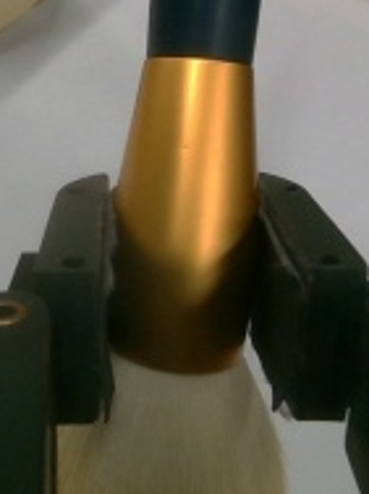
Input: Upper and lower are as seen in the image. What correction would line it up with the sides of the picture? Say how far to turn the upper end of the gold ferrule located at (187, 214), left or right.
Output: turn it left by 3 degrees
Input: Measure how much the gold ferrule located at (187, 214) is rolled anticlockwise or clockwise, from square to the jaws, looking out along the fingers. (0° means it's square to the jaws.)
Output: clockwise by 3 degrees
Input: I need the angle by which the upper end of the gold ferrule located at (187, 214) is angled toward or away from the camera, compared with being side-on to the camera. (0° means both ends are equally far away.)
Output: toward the camera by 5 degrees
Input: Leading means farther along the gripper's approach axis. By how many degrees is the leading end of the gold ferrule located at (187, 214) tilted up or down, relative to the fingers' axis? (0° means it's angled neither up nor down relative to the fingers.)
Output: up by 74 degrees
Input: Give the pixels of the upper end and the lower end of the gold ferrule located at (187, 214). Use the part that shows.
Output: (196, 58) and (179, 372)
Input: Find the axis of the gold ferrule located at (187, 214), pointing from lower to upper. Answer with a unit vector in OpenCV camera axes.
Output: x=0.06, y=-0.99, z=-0.14
